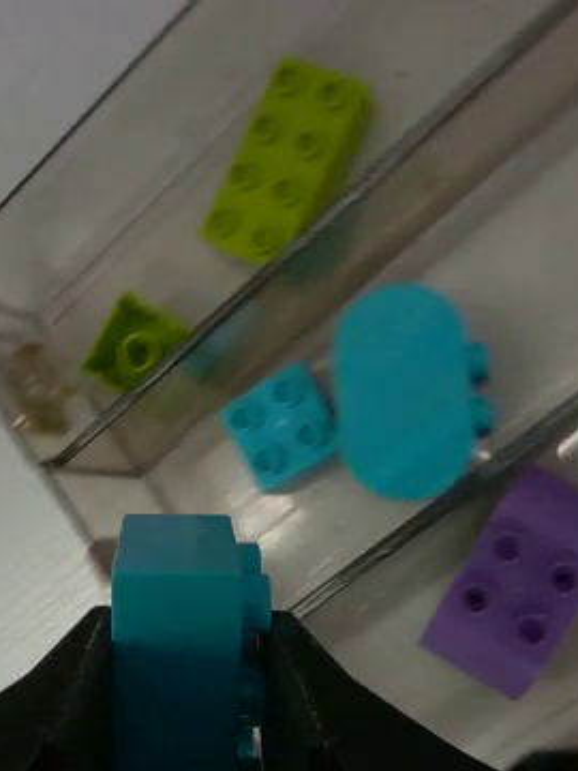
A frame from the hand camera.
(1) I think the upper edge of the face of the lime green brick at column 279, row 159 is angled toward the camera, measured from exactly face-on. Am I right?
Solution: Nope.
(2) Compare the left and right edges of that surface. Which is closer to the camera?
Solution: Right.
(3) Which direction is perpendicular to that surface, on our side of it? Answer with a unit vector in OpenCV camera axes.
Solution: (-0.25, -0.11, -0.96)
